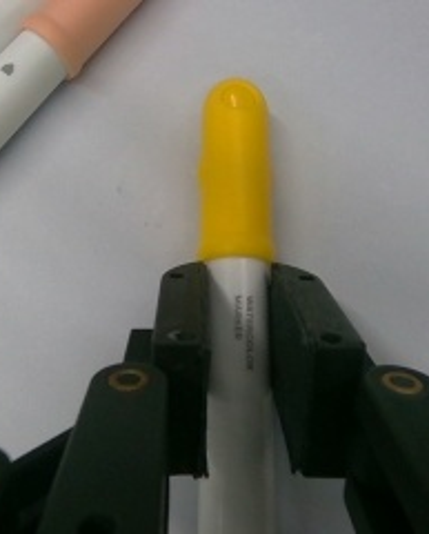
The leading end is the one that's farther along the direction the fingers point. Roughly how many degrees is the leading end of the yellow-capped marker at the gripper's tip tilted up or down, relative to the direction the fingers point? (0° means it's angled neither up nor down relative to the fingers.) Up by 60 degrees
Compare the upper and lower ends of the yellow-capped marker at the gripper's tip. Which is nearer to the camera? Lower
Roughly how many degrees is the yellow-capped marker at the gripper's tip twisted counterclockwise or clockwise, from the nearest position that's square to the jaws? Clockwise by 2 degrees
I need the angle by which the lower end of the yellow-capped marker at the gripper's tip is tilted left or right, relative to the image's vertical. 0 degrees
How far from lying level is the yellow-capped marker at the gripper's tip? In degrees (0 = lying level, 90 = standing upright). 4 degrees
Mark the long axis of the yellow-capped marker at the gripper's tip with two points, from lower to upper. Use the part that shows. [234, 261] and [235, 78]
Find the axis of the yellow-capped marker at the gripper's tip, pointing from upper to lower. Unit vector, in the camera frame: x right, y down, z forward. [-0.02, 0.98, -0.21]
